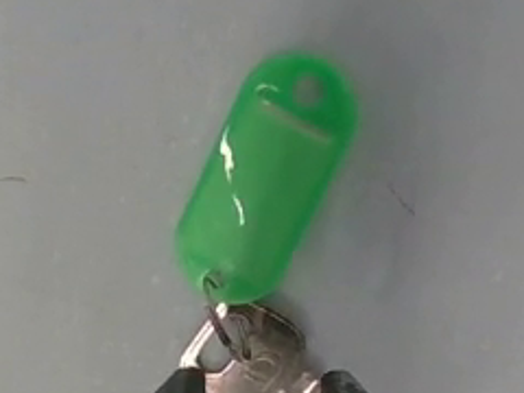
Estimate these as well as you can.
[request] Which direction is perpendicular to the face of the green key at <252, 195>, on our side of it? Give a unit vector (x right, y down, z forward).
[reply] x=-0.20, y=0.16, z=-0.97
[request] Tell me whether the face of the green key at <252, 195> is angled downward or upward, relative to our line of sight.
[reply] Down.
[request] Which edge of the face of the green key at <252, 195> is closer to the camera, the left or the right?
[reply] Right.
